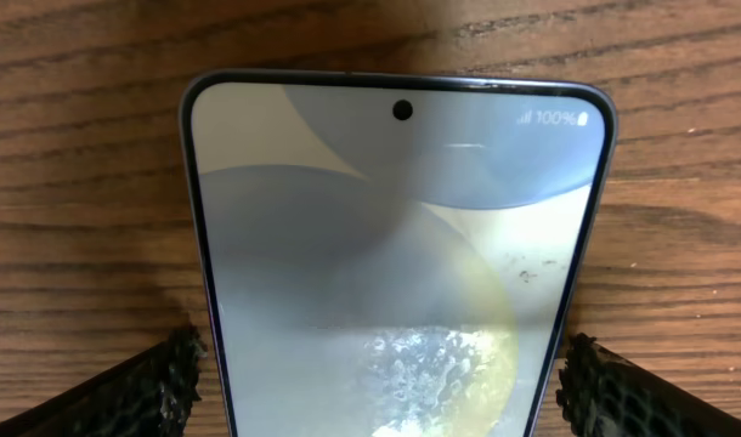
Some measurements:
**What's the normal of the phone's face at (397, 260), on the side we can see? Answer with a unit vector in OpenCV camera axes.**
(-0.03, 0.38, -0.92)

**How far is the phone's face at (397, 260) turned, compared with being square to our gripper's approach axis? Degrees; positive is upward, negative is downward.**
3

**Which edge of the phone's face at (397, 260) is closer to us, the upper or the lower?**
Upper.

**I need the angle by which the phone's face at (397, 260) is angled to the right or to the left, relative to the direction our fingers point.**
0°.

